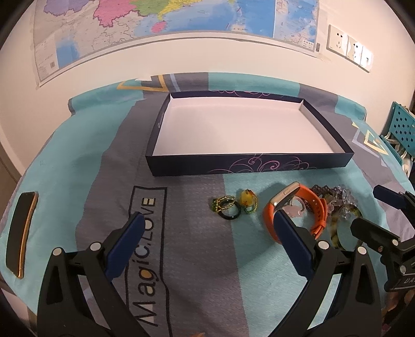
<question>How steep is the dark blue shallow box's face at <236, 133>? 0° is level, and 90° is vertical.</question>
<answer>1 degree</answer>
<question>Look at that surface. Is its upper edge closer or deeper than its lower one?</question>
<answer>deeper</answer>
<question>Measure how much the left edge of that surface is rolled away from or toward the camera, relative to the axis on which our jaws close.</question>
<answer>0 degrees</answer>
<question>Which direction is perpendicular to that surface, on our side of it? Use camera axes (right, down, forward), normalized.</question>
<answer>(0.02, -0.66, -0.75)</answer>
